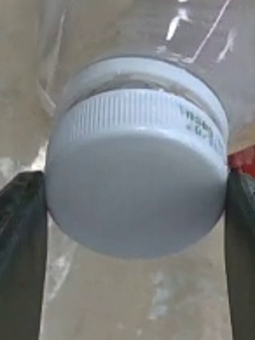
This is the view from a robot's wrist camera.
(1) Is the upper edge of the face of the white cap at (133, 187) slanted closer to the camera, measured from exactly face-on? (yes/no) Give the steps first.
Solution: Normal (right, down, forward): [-0.04, 0.54, -0.84]
Result: Yes.
